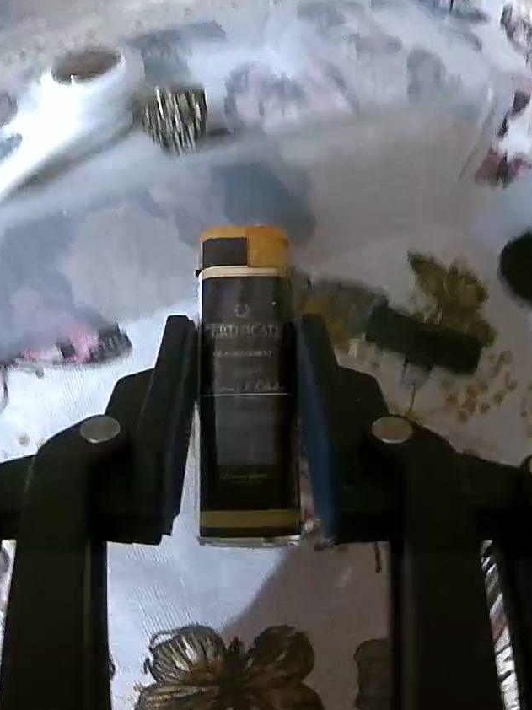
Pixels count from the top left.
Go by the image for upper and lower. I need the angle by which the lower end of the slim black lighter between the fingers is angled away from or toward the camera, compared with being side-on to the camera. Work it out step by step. Ends: lower [249, 545]; upper [241, 226]
Axis, upper to lower (right, down, forward): x=0.04, y=0.97, z=-0.24
Result: Toward by 11 deg.
